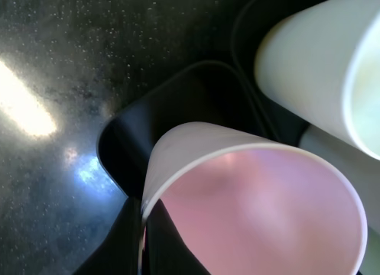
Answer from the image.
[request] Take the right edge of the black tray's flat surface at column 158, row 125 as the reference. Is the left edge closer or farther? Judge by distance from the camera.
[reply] Closer
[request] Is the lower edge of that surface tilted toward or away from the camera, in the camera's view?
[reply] Away
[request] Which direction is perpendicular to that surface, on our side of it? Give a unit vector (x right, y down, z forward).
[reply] (0.32, 0.29, -0.90)
